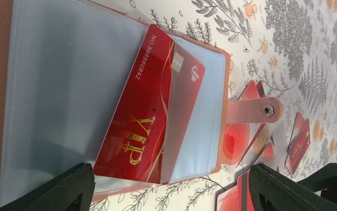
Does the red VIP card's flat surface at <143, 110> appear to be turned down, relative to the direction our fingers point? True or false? False.
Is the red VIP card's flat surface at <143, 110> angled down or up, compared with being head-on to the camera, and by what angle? 8 degrees down.
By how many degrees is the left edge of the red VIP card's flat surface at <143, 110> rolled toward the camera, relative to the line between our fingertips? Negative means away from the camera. 41
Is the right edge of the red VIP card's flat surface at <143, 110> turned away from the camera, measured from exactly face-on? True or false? True.
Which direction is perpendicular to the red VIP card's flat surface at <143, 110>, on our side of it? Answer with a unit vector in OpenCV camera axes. x=0.64, y=0.10, z=-0.76
